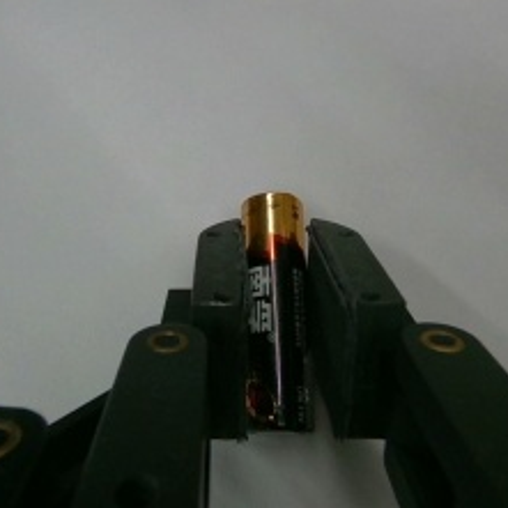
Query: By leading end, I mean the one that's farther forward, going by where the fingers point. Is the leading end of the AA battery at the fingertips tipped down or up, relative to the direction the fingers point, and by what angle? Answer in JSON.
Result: {"direction": "up", "degrees": 48}
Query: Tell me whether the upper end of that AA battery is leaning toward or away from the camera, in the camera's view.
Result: Away.
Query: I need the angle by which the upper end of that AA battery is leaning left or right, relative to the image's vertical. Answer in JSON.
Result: {"direction": "left", "degrees": 1}
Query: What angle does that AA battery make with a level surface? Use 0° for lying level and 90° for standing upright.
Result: 1 degree.
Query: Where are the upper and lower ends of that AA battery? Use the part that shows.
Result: column 273, row 193 and column 277, row 431
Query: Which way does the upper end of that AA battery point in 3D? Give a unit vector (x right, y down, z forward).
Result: x=0.00, y=-0.93, z=0.37
